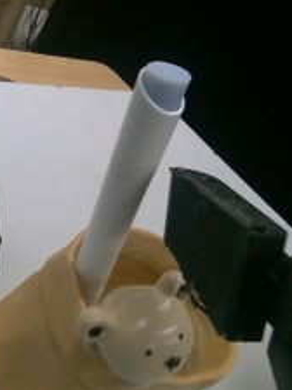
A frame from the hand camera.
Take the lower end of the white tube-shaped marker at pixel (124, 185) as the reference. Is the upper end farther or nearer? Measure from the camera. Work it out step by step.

Ends: upper (172, 64); lower (79, 300)
Axis, lower to upper (right, down, forward): [0.32, -0.74, -0.59]
Result: nearer

